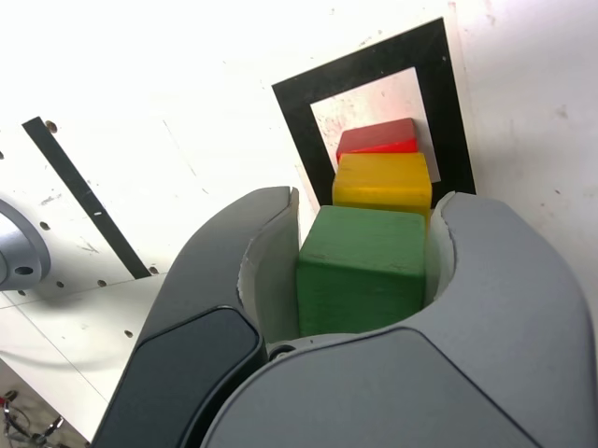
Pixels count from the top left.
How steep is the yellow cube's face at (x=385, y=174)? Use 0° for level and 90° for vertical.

85°

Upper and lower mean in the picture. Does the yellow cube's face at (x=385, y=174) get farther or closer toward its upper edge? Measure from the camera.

farther

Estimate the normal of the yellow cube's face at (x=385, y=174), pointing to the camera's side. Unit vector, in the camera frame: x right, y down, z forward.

(-0.12, -0.82, -0.57)

